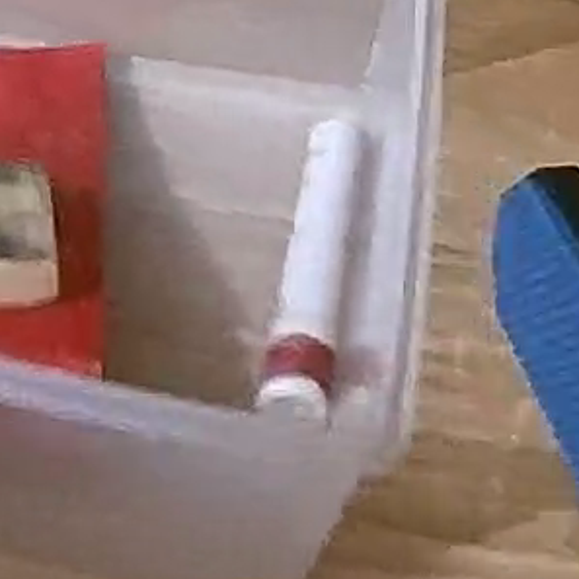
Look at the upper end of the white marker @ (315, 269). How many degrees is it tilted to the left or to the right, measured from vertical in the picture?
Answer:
9° right.
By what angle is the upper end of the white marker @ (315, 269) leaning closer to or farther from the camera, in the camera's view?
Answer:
41° farther.
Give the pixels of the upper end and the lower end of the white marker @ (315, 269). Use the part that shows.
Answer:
(337, 119) and (291, 418)
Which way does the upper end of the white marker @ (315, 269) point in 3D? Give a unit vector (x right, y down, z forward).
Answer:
[0.12, -0.76, 0.64]
